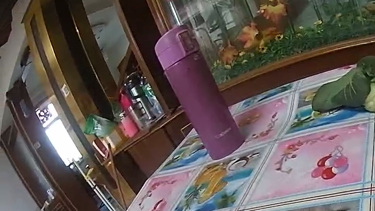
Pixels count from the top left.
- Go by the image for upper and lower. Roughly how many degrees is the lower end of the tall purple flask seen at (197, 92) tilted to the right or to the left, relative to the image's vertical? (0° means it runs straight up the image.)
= 25 degrees right.
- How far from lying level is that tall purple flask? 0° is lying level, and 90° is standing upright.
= 87 degrees.
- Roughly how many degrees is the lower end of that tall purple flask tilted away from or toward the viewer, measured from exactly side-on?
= 8 degrees away.
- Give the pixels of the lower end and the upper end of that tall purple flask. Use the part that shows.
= (228, 154) and (170, 29)
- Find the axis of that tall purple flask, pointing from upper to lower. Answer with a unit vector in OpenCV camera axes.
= x=0.48, y=0.86, z=0.15
